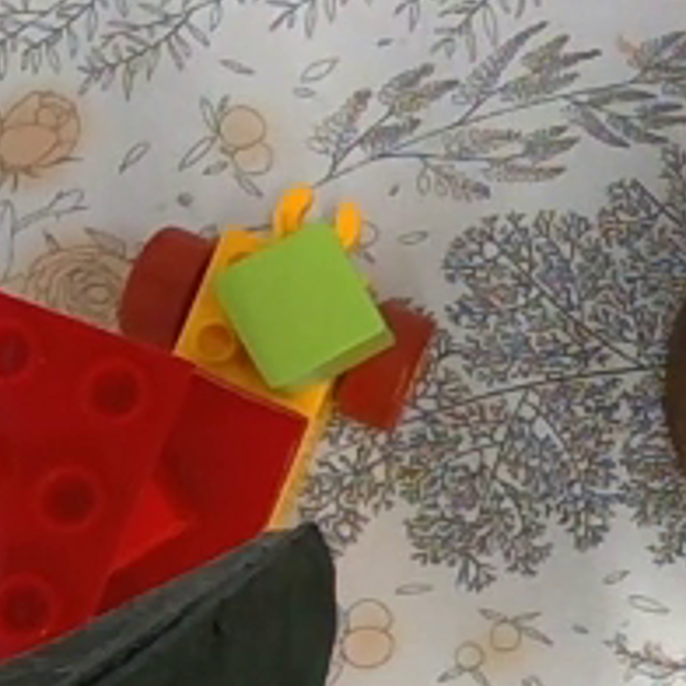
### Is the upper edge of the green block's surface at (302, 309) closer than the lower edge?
no

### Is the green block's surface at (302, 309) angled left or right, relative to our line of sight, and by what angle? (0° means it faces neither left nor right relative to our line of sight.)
2° left

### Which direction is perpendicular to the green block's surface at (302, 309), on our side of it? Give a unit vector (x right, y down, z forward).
[-0.02, -0.12, -0.99]

